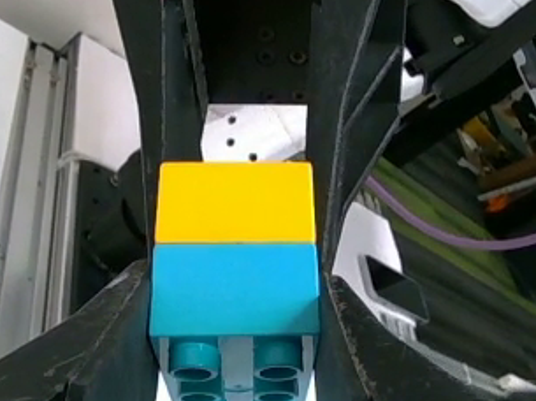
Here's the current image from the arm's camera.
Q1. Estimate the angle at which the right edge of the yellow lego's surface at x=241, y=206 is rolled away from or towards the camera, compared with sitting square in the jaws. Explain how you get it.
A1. Normal (right, down, forward): [0.03, -0.53, -0.84]
Line between the fingertips: [1.00, 0.01, 0.00]
Result: 2 degrees away from the camera

